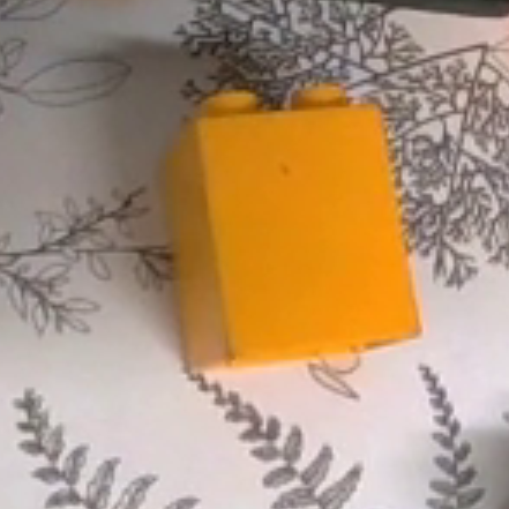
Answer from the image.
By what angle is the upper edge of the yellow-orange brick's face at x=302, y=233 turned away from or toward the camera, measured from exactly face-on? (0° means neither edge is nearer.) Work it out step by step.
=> Normal (right, down, forward): [0.26, -0.15, -0.95]
Result: Away by 10°.
